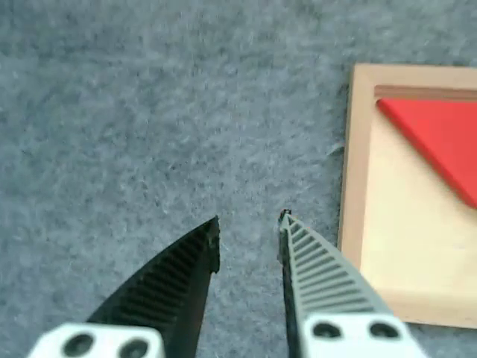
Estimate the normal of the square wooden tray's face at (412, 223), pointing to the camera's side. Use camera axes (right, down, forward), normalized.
(-0.08, 0.04, -1.00)
